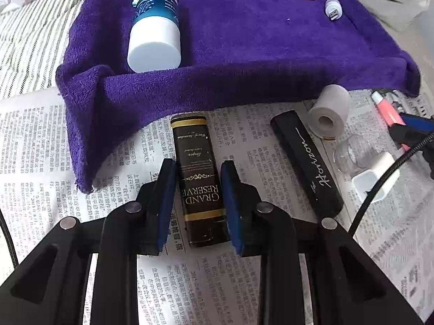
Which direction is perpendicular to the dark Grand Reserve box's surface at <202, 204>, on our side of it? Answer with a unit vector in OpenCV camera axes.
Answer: x=0.13, y=-0.21, z=-0.97
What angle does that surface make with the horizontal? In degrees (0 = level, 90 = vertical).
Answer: 5°
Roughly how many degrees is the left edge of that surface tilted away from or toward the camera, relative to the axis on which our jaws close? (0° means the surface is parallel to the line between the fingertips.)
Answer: toward the camera by 2°
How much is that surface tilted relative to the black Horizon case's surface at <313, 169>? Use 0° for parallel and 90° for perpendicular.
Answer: 4°
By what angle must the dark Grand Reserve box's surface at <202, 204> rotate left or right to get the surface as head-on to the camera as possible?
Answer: turn it left by 4°
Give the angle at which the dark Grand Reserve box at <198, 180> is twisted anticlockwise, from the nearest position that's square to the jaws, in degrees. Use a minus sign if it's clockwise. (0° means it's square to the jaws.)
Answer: 12
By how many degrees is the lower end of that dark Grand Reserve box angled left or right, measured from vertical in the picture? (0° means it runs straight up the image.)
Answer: right by 9°
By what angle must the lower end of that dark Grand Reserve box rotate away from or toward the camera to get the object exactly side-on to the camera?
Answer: turn it away from the camera by 9°
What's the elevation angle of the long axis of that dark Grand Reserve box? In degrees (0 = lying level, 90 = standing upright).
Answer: 3°
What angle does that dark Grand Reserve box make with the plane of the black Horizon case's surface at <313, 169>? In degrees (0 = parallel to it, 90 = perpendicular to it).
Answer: 2°
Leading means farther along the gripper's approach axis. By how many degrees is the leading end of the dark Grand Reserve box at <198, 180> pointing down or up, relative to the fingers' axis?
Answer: up by 48°
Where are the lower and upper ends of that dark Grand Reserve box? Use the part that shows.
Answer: <209, 245> and <188, 114>
